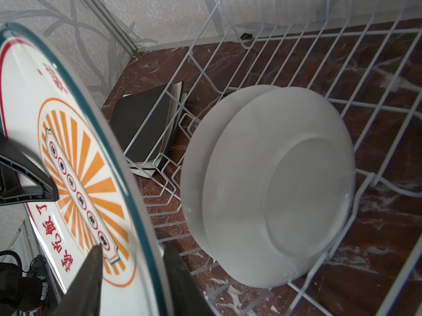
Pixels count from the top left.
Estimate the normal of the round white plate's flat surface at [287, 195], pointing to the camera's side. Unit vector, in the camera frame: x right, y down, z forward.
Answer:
(0.61, 0.17, -0.78)
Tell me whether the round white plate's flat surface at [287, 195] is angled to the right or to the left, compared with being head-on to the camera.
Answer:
To the right
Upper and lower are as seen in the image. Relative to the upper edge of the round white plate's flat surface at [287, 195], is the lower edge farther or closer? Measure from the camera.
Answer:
Farther
